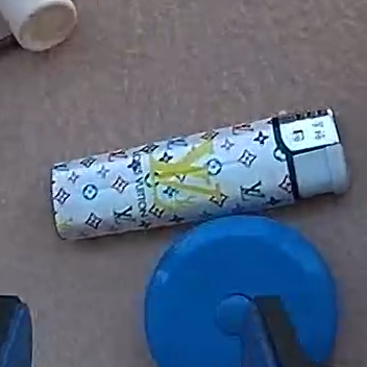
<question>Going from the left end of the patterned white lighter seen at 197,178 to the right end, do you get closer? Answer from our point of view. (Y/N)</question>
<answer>Y</answer>
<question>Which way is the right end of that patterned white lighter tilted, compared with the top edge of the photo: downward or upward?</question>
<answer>Upward</answer>
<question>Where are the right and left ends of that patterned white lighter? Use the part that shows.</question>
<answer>343,147 and 51,207</answer>
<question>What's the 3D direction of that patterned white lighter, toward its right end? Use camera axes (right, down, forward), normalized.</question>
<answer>[0.95, -0.19, -0.25]</answer>
